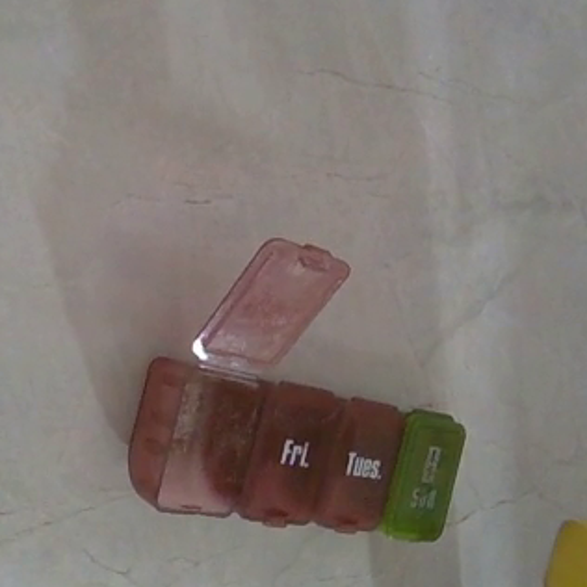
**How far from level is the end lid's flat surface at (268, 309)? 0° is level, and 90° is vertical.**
35°

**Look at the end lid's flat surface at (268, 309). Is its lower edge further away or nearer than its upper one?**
further away

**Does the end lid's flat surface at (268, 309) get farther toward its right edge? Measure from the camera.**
yes

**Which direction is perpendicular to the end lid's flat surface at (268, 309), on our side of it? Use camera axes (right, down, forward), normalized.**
[0.40, 0.63, -0.67]

